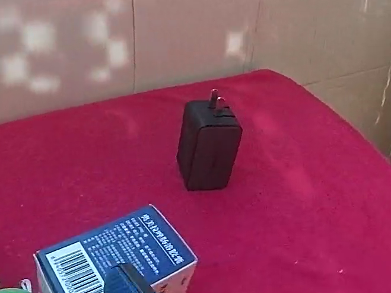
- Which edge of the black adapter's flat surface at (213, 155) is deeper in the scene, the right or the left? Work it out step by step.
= Normal (right, down, forward): [0.30, 0.59, -0.75]
Result: Right
